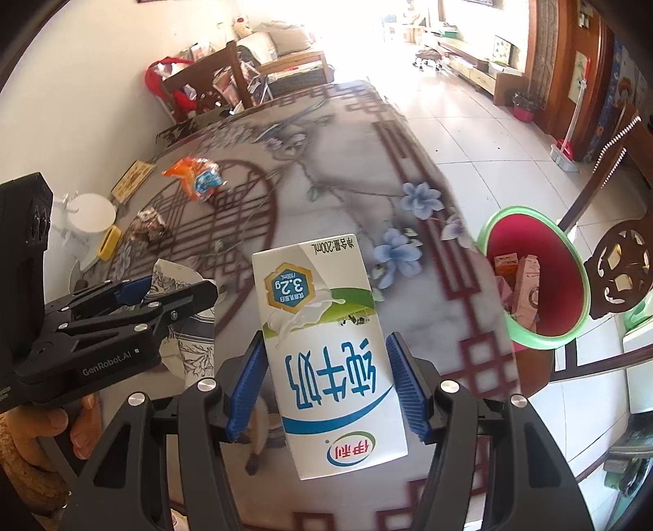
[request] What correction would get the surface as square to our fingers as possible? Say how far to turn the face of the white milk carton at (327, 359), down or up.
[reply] Turn it 30° down
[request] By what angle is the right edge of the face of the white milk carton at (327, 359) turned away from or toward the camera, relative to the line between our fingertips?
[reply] 1° toward
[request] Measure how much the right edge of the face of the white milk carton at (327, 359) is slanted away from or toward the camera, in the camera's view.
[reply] 1° toward
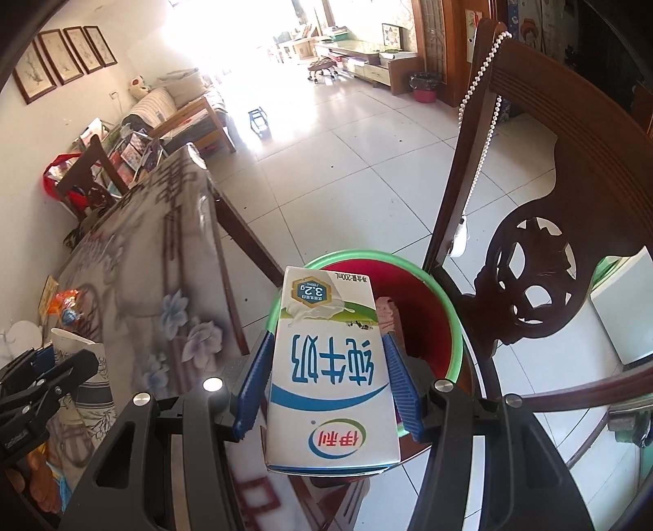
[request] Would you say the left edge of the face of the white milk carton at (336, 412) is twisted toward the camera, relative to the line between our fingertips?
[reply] Yes
